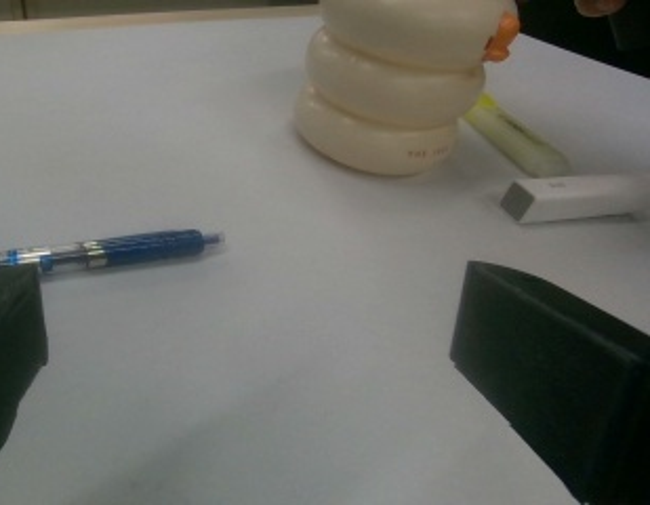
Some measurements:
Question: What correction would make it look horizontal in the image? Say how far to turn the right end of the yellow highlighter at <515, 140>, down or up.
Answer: turn it 39 deg up

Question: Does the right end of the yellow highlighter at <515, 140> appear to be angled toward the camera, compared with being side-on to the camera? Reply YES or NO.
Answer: YES

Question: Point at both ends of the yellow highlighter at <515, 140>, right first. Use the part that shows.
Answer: <561, 177> and <472, 105>

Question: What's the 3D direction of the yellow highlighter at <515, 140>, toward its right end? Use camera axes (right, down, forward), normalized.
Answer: x=0.32, y=0.69, z=-0.65

